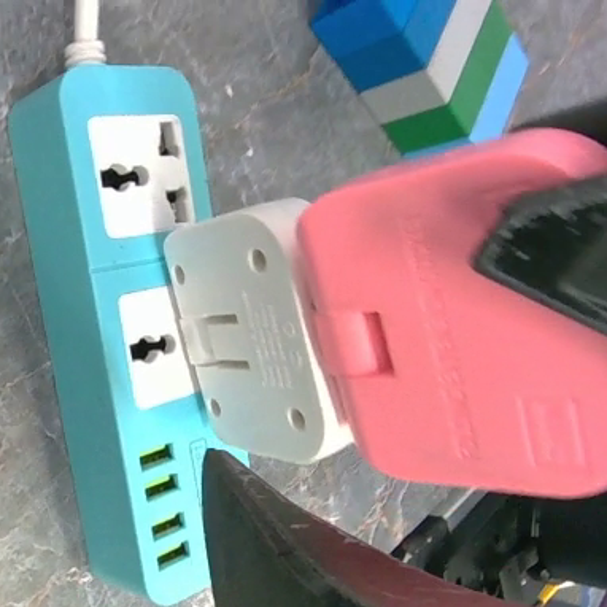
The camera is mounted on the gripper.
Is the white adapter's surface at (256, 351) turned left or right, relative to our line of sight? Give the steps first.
Normal (right, down, forward): (-0.70, 0.29, -0.66)
Result: Left
